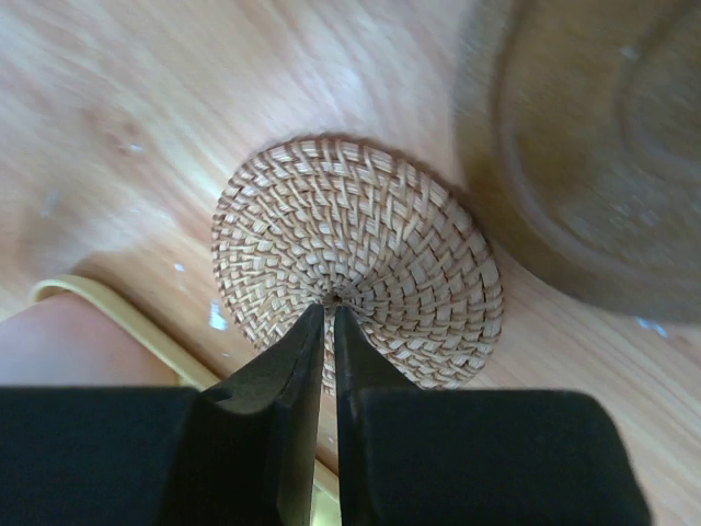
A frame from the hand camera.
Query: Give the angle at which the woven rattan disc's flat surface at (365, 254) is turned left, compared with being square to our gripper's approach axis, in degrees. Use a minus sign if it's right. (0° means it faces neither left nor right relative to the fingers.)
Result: 22
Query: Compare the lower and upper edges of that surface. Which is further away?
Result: The lower edge.
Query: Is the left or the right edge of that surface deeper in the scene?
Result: The left edge.
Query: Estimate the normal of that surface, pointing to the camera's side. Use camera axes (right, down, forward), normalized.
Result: [-0.35, 0.44, -0.83]
